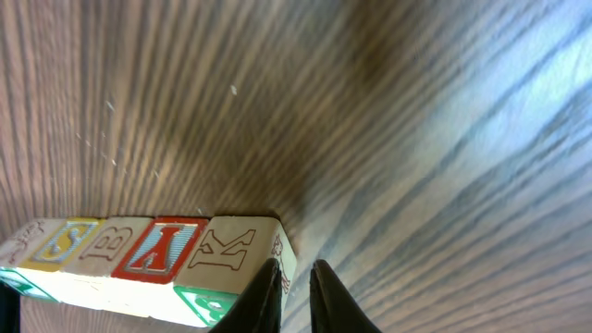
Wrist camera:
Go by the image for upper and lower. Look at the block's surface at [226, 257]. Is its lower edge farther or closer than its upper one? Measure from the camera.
Closer.
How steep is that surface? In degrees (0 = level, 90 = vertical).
90°.
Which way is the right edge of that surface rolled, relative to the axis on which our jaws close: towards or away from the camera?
Towards.
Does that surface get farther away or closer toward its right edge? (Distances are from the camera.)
Closer.
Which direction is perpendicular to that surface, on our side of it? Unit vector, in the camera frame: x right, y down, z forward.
x=-0.25, y=-0.78, z=-0.58
